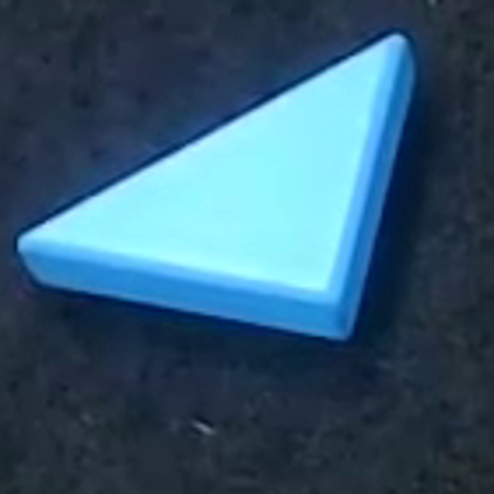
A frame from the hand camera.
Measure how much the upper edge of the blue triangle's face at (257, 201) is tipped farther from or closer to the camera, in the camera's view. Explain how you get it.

Normal (right, down, forward): [-0.19, -0.58, -0.80]
Result: 37° farther

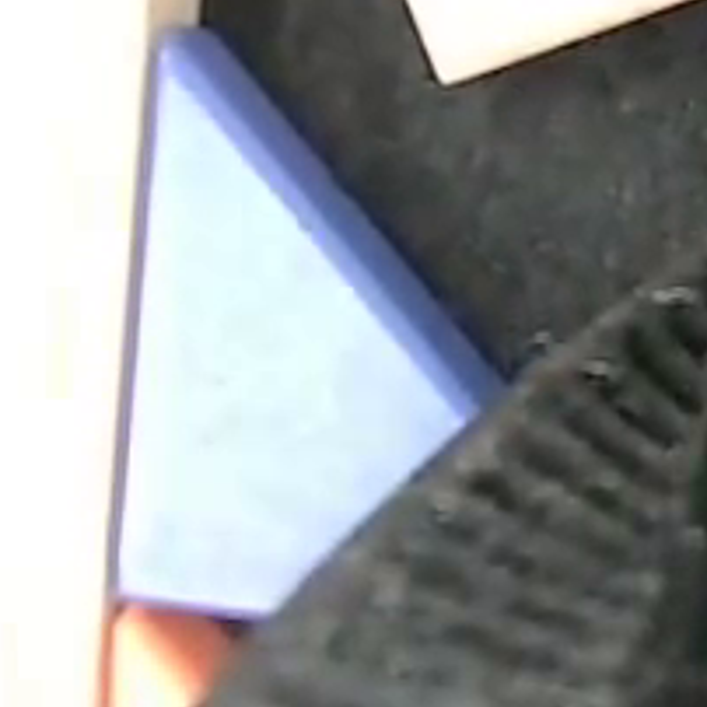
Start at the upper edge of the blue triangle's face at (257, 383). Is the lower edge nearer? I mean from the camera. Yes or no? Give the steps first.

Normal (right, down, forward): [-0.36, 0.24, -0.90]
Result: no

